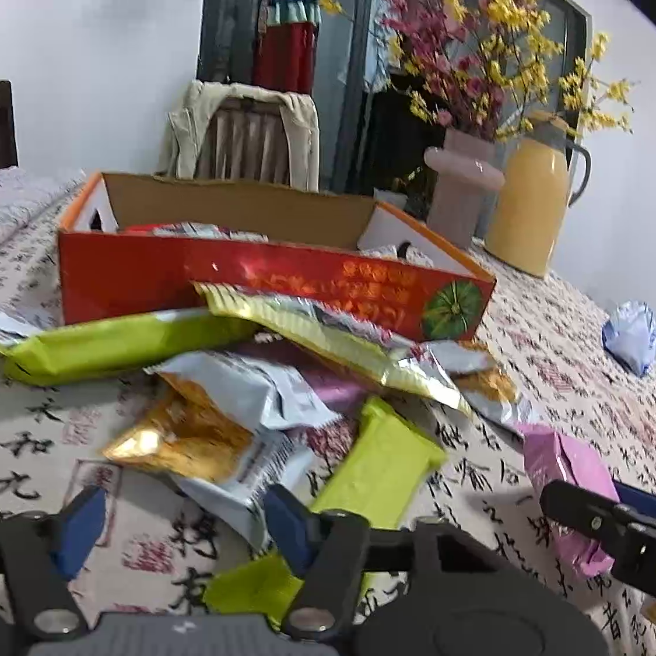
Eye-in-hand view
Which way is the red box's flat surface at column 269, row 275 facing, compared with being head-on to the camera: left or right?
Right
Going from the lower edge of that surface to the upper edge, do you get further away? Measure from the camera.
No
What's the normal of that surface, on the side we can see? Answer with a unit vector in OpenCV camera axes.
(0.31, 0.56, -0.77)
